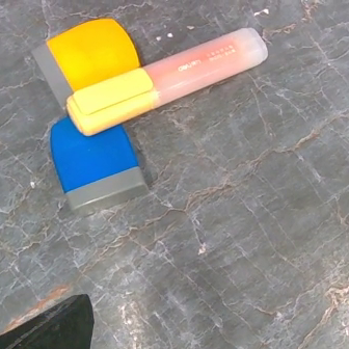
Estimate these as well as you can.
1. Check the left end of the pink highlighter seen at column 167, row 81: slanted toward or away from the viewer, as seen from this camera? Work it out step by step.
Ends: left column 72, row 121; right column 264, row 40
Axis, right to left (right, down, forward): x=-0.86, y=0.43, z=-0.28
Result: toward
